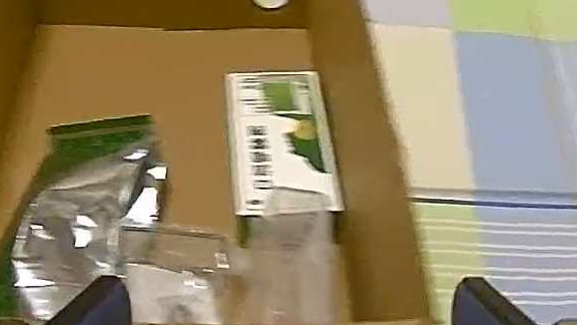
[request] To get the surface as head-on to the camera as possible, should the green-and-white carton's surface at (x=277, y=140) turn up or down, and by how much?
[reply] Turn it 44 deg down.
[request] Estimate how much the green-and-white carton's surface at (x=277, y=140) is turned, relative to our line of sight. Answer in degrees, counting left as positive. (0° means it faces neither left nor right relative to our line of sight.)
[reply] -2
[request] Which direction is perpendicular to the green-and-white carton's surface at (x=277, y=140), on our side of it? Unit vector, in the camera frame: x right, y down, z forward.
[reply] x=0.04, y=-0.67, z=-0.74
